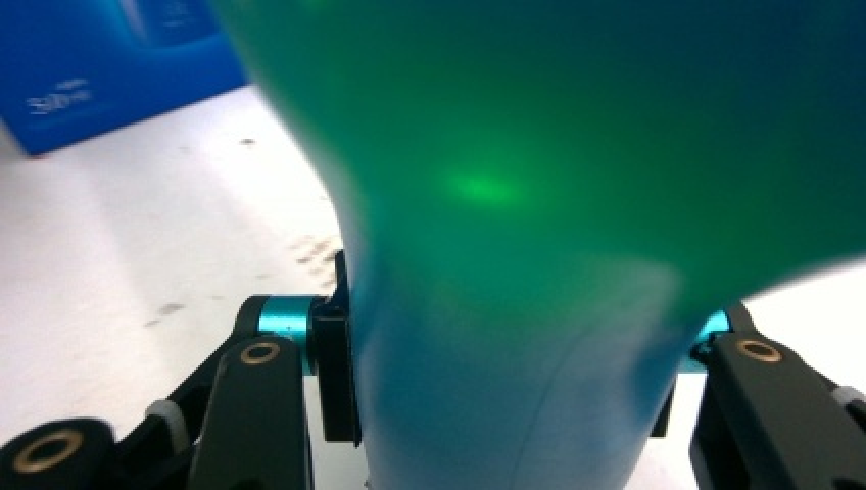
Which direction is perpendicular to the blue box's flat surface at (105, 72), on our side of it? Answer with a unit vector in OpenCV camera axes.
(0.69, 0.53, -0.49)

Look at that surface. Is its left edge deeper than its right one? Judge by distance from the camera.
No.

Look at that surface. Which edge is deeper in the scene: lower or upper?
Lower.

